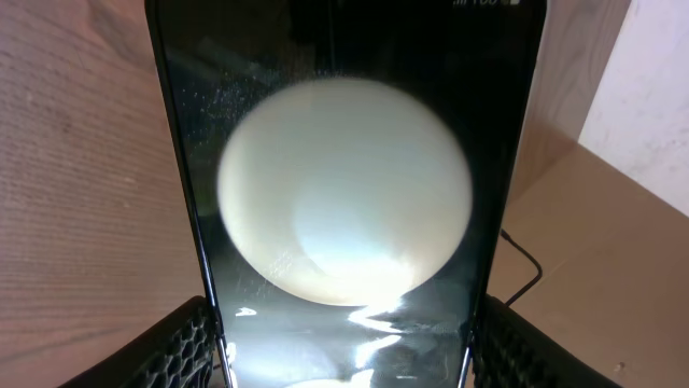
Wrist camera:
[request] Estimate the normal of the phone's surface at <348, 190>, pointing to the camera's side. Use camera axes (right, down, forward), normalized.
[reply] (-0.04, 0.42, -0.91)
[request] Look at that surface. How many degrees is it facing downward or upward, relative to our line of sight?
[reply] 24° downward.
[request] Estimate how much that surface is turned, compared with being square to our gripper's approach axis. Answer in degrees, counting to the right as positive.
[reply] -2
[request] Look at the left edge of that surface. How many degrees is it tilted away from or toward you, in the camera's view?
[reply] 2° away from me.
